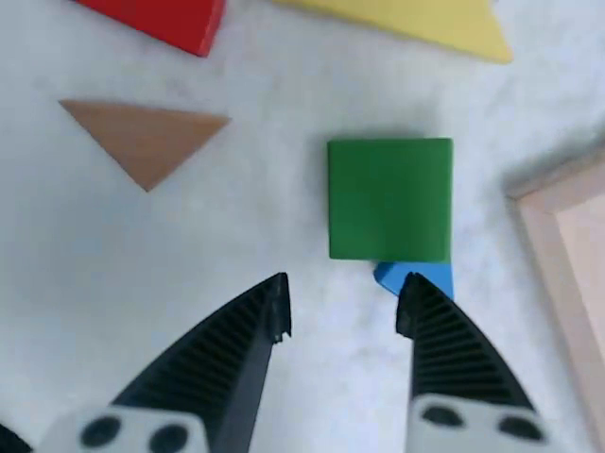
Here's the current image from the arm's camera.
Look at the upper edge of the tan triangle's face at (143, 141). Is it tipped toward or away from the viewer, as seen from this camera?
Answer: Toward.
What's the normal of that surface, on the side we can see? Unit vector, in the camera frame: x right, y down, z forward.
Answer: x=-0.04, y=0.38, z=-0.92
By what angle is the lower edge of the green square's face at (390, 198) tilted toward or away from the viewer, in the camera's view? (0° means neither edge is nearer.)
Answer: Away by 3°.
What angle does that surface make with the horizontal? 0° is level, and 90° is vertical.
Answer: 14°.
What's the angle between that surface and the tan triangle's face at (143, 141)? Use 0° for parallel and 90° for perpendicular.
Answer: 17°.
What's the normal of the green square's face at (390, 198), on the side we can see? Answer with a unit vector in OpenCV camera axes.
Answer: x=-0.15, y=0.11, z=-0.98
